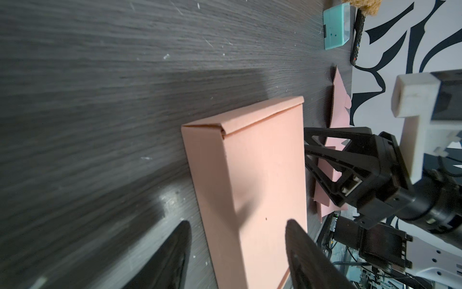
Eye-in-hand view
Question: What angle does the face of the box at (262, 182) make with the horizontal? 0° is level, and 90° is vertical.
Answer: 2°

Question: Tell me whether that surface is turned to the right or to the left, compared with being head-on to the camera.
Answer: to the right

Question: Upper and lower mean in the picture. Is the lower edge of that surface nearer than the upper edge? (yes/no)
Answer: no

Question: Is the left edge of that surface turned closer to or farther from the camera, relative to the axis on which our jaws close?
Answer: closer to the camera

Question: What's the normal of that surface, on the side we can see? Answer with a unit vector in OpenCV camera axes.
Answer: x=0.70, y=0.09, z=-0.71

